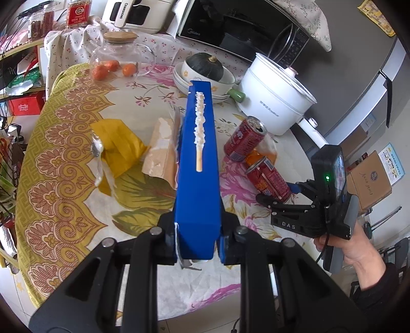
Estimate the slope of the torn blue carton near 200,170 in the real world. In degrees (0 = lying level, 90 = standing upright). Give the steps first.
Ends: upper 200,80; lower 199,259
Axis, lower to upper (right, down, forward): (-0.01, -0.85, 0.53)
Up: (0.40, -0.52, -0.76)
Result: 2°

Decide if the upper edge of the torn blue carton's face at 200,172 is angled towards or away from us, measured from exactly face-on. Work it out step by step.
Normal (right, down, forward): (0.04, -0.55, -0.83)
Result: away

